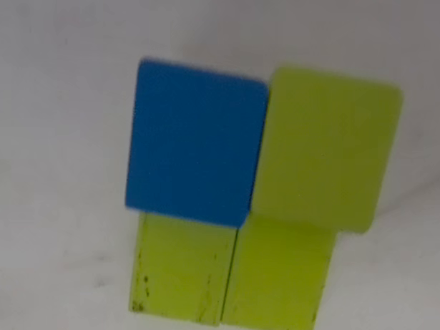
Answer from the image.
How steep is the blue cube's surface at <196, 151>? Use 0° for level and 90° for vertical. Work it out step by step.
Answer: Normal (right, down, forward): x=0.05, y=-0.09, z=-0.99
Up: x=0.05, y=-0.09, z=-0.99
Result: 0°
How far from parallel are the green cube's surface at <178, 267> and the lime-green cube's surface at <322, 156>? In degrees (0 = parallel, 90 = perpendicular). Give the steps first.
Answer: Normal (right, down, forward): x=0.03, y=-0.07, z=-1.00
Other normal: x=0.06, y=-0.09, z=-0.99
Result: 2°
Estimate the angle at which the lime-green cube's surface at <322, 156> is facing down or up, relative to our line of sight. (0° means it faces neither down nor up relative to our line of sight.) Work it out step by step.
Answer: Normal (right, down, forward): x=0.06, y=-0.09, z=-0.99
Result: 6° up
